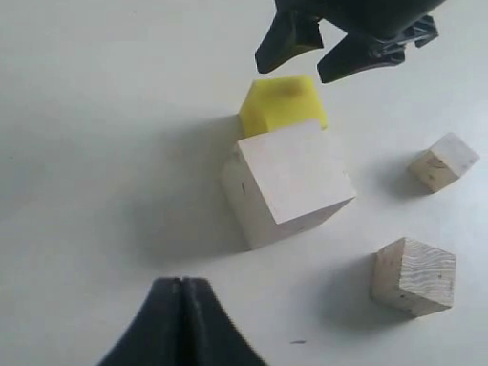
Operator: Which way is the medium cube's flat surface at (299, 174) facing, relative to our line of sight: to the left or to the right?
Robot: Right.
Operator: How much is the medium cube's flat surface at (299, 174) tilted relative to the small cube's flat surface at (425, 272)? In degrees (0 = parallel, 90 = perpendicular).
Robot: 0°.
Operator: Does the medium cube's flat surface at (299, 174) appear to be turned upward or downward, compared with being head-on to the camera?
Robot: Up.
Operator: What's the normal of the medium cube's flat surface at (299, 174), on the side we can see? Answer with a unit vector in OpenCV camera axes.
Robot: [0.24, -0.40, -0.88]
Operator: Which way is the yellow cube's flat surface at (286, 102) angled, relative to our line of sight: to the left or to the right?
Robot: Right.
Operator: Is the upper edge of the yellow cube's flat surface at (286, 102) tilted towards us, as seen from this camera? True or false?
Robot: False.
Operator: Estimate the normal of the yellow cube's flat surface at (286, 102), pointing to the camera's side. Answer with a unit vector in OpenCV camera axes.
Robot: [0.24, -0.39, -0.89]
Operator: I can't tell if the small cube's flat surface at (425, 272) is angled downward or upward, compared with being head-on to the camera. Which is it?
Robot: Up.
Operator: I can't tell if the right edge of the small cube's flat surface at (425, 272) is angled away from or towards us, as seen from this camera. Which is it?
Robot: Away.
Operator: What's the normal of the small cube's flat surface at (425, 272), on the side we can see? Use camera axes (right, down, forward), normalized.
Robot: [0.24, -0.40, -0.88]
